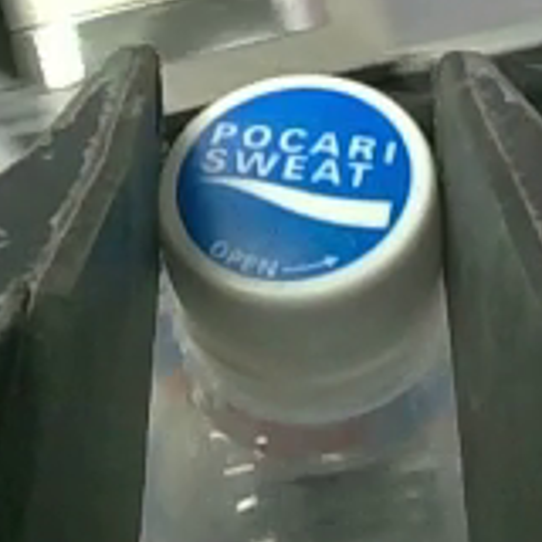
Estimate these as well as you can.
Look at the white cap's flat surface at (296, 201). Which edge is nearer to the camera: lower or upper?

Lower.

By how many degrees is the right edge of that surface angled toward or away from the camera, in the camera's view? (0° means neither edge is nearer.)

Toward by 7 degrees.

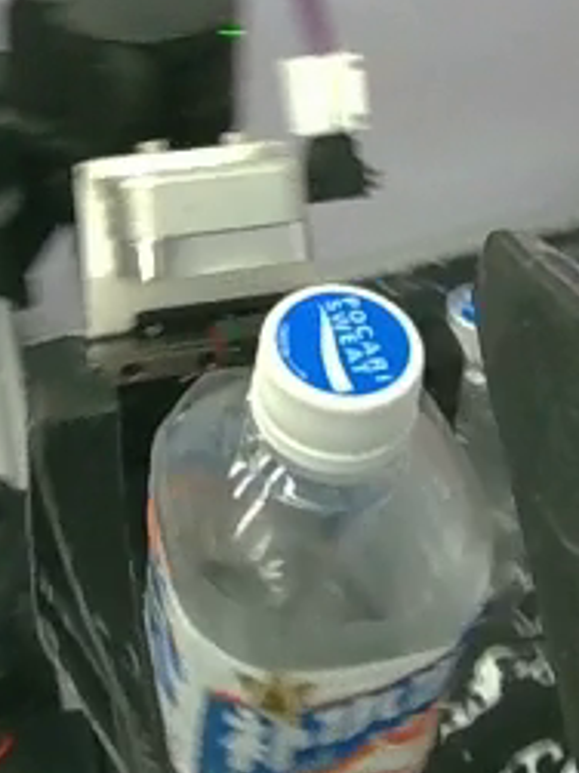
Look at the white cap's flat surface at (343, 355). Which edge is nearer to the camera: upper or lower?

Lower.

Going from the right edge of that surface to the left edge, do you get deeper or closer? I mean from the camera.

Closer.

